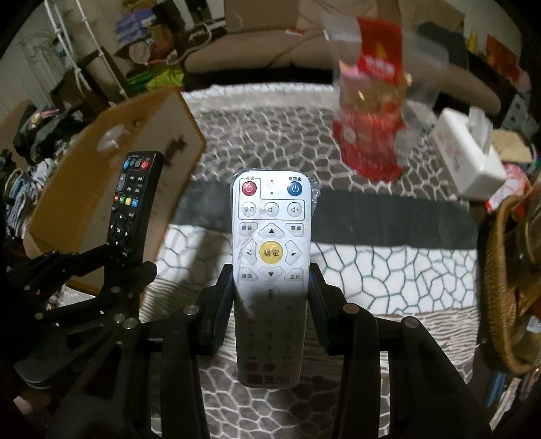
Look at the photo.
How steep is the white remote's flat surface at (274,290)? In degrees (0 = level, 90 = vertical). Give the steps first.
Normal (right, down, forward): (-0.01, -0.07, -1.00)
Up: (-0.14, -0.45, -0.88)
Result: 24 deg.
